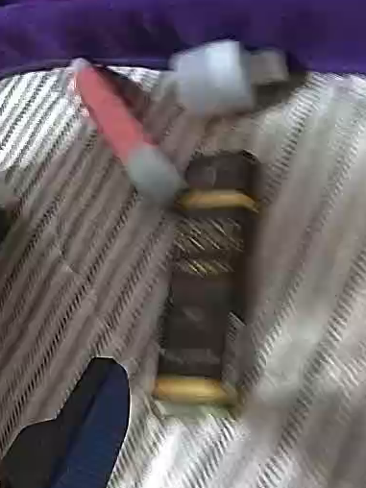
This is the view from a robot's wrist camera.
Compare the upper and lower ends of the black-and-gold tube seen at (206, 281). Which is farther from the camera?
The upper end
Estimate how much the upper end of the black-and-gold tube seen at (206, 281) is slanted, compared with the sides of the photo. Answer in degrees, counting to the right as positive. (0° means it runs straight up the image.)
8
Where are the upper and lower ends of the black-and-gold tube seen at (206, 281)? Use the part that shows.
(226, 147) and (189, 416)
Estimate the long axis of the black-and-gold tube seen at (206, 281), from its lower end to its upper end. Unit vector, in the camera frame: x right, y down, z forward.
[0.15, -0.89, 0.43]
